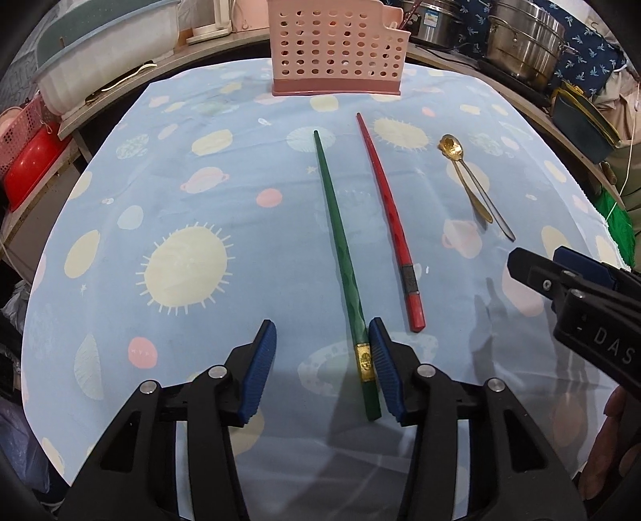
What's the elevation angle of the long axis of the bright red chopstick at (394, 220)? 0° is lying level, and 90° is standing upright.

1°

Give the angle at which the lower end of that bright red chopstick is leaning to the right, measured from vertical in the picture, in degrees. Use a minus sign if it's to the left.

16

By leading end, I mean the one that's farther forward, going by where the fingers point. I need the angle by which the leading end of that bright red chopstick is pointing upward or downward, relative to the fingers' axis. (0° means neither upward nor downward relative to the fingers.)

43° up

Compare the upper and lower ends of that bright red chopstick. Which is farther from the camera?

Upper

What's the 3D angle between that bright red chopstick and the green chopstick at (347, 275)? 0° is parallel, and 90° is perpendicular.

5°

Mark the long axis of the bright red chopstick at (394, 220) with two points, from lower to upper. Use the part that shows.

(419, 331) and (357, 113)

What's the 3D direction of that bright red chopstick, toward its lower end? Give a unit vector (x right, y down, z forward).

(0.04, 0.85, -0.52)

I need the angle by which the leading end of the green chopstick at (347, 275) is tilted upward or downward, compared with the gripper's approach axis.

43° up

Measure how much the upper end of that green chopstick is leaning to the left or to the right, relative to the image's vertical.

12° left

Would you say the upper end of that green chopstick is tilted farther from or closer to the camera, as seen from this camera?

Farther

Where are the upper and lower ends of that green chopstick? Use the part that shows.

(314, 130) and (374, 420)

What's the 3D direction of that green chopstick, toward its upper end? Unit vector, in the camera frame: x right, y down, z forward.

(-0.13, -0.85, 0.52)

